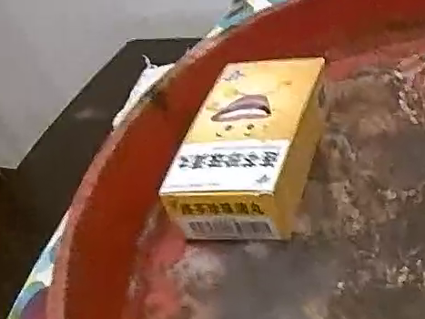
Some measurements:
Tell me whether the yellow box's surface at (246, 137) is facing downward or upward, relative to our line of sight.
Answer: Up
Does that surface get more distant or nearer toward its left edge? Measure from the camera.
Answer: More distant
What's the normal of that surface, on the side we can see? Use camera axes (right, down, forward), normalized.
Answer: [-0.31, -0.71, -0.63]
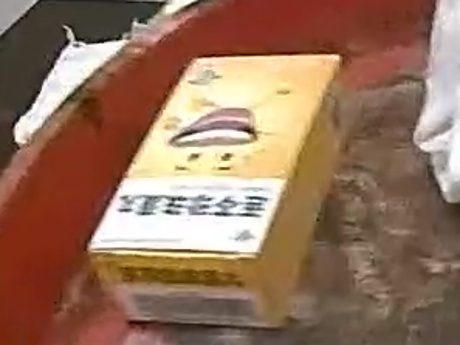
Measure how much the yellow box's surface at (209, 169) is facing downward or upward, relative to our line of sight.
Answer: Up by 50 deg
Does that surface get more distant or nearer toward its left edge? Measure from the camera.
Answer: More distant
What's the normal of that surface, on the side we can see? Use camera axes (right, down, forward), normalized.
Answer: [-0.24, -0.74, -0.63]
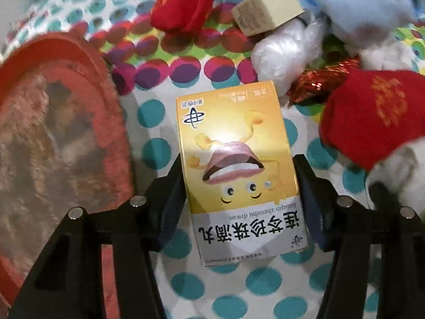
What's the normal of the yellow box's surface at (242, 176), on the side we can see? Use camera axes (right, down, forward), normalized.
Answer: [-0.16, -0.06, -0.99]
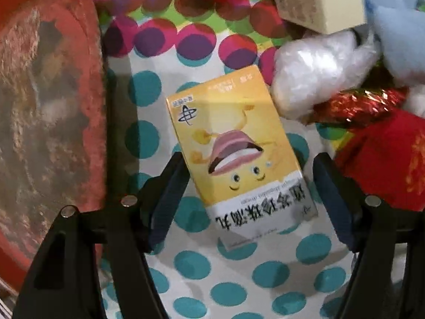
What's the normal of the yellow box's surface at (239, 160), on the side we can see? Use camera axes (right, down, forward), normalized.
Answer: [-0.12, 0.07, -0.99]
